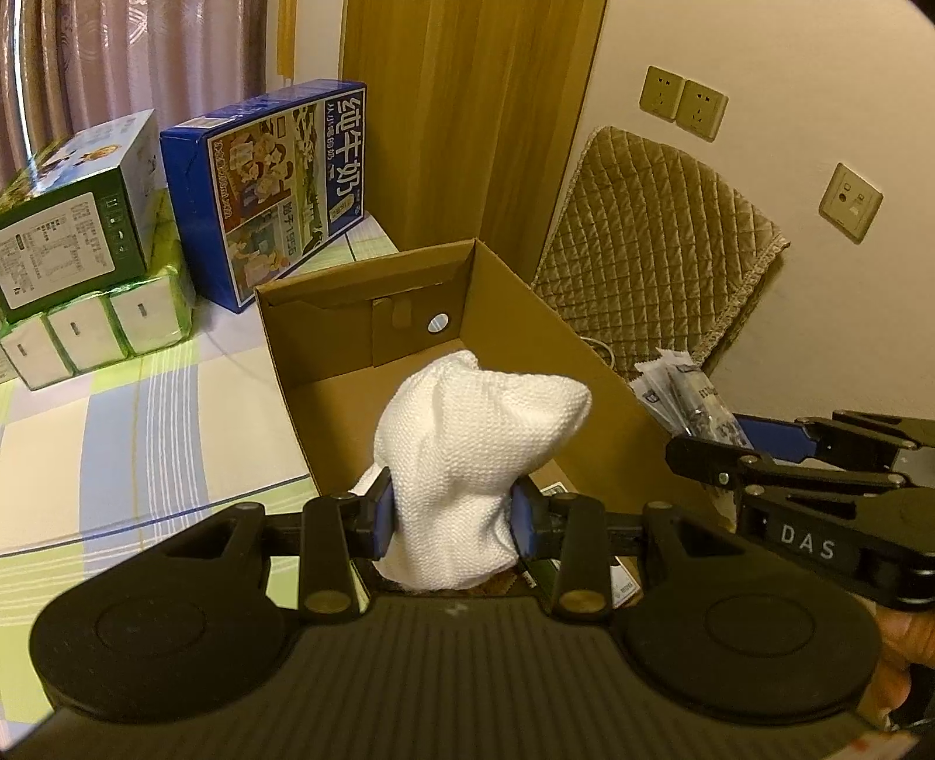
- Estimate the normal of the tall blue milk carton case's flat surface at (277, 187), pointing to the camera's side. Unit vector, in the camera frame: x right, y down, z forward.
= x=0.91, y=0.38, z=-0.19
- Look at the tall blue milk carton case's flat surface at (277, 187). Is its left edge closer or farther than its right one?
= Closer
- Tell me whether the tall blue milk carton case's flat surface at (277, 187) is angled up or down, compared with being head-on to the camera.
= Down
